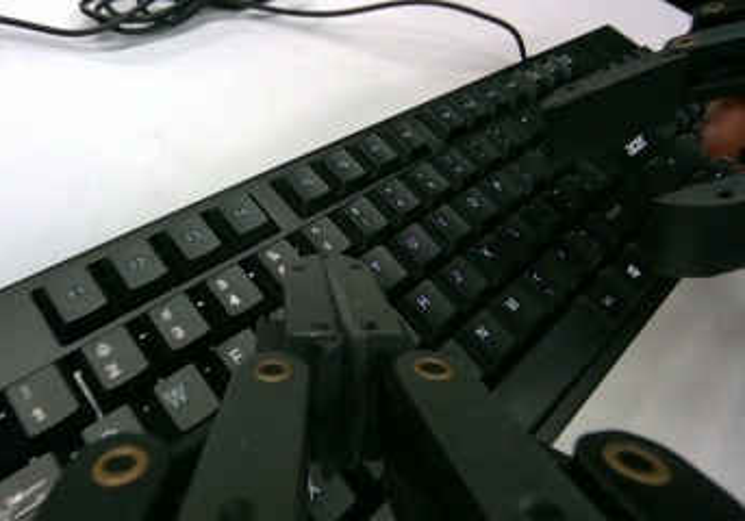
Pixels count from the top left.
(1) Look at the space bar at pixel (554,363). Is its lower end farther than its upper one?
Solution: nope
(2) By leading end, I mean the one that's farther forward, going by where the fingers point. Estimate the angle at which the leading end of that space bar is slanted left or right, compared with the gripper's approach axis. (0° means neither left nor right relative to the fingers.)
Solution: 52° right
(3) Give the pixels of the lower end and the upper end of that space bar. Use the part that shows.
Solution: (509,415) and (600,310)
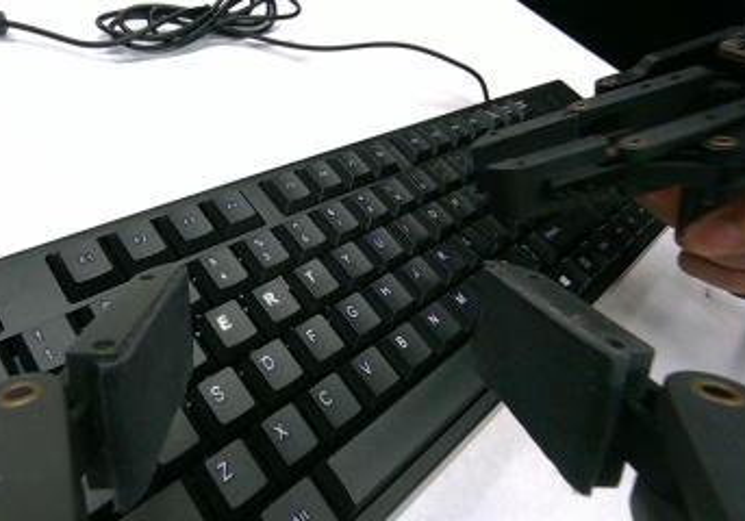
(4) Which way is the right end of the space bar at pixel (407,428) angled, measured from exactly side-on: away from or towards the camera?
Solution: away
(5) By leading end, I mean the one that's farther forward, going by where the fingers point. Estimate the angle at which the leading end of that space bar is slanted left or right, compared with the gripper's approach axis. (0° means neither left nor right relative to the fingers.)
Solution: 49° right
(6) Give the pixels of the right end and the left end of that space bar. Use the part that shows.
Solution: (483,359) and (329,498)
